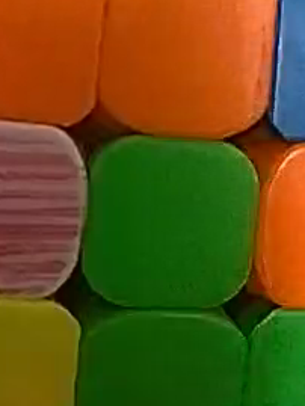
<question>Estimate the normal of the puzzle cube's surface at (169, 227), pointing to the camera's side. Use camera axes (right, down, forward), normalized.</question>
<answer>[0.21, 0.14, -0.97]</answer>
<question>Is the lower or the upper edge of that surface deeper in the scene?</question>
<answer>lower</answer>
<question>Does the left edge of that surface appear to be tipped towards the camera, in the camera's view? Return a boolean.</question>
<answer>true</answer>
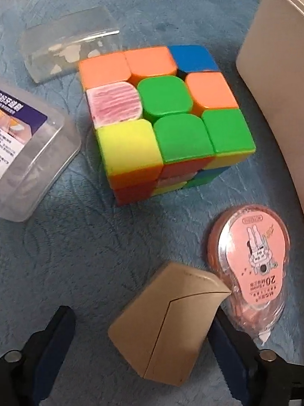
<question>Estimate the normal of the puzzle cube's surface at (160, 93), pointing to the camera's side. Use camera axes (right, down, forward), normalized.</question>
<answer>[0.10, -0.15, -0.98]</answer>
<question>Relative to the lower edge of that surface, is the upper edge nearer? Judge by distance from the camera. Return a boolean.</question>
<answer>false</answer>
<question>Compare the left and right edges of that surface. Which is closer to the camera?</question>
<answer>left</answer>
